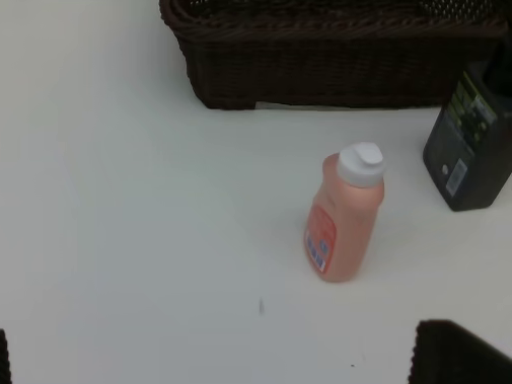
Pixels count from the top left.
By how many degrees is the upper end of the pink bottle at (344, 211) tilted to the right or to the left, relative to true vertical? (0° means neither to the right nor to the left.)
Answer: 4° left
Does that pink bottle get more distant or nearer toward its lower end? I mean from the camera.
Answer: more distant
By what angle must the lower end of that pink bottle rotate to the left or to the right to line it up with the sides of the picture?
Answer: turn it 13° right
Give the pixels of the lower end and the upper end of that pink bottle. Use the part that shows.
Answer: (328, 281) and (360, 141)
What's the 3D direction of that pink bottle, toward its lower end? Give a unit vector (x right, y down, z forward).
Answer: x=-0.07, y=0.74, z=0.67
